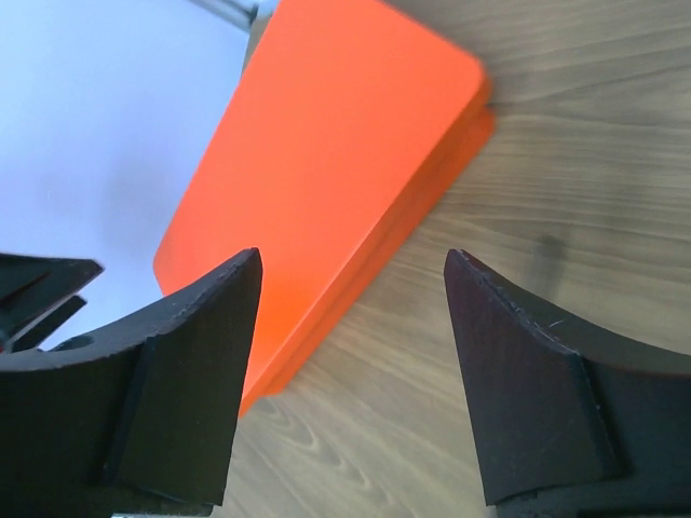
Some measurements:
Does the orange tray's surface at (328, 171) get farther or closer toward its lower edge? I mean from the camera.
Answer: Closer.
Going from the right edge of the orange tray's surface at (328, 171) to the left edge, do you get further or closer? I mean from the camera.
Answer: Further.
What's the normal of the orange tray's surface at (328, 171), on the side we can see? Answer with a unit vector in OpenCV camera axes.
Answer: (-0.63, -0.12, -0.77)
